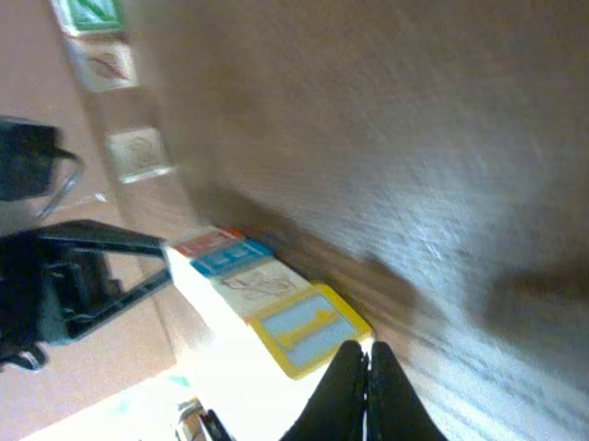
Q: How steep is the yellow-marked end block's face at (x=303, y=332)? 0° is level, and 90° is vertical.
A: 86°.
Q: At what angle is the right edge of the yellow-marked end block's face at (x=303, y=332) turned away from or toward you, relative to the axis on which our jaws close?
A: Toward me by 4°.
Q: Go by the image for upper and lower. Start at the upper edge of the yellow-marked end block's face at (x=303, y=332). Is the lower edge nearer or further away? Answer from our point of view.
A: Nearer.
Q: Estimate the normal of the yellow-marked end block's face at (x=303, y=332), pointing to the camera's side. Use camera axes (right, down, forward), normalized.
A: (-0.15, -0.85, -0.50)
